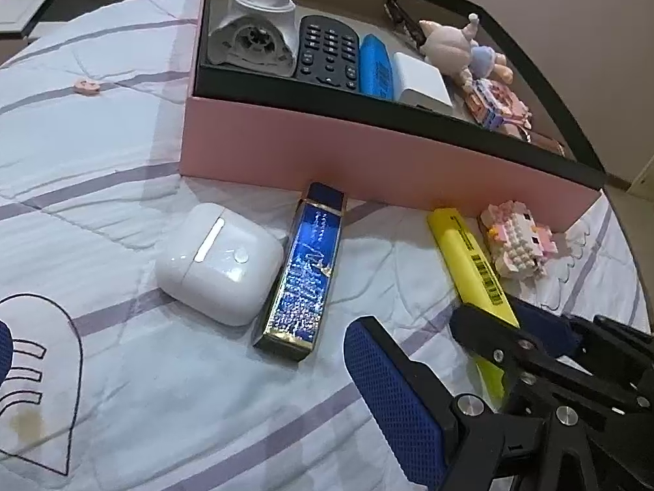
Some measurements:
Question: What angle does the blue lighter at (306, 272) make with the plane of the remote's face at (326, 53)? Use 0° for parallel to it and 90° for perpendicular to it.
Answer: 3 deg

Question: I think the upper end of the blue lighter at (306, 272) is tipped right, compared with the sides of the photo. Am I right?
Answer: yes

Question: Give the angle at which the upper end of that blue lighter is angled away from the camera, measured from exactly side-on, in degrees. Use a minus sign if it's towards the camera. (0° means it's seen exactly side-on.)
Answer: 34

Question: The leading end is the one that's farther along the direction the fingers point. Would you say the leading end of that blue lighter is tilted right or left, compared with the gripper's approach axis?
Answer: right

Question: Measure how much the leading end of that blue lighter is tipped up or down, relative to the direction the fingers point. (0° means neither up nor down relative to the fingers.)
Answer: up by 37 deg

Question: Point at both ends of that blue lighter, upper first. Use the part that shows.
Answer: (327, 186) and (279, 357)

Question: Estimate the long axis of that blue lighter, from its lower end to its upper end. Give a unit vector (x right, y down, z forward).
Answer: [0.18, -0.78, 0.60]

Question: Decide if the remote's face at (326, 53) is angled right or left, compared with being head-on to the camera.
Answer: right

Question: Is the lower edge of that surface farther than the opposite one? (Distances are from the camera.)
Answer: no

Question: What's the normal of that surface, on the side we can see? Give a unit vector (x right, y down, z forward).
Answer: [0.36, -0.47, -0.81]

